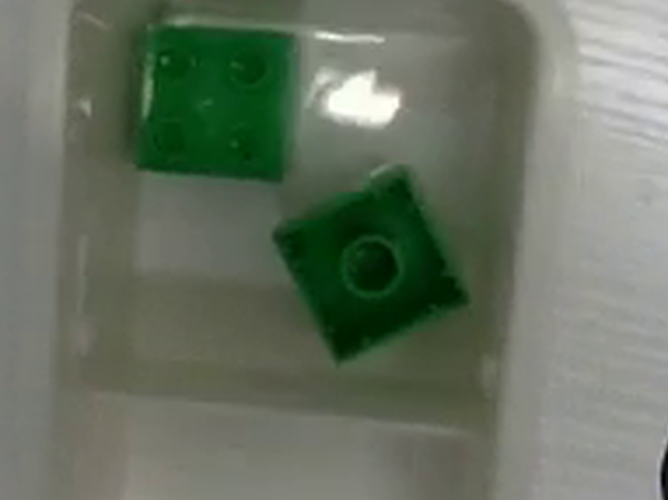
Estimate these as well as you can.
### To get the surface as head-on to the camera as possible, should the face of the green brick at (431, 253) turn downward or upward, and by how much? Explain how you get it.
Normal (right, down, forward): x=-0.11, y=0.13, z=-0.99
Result: turn it 8 degrees upward

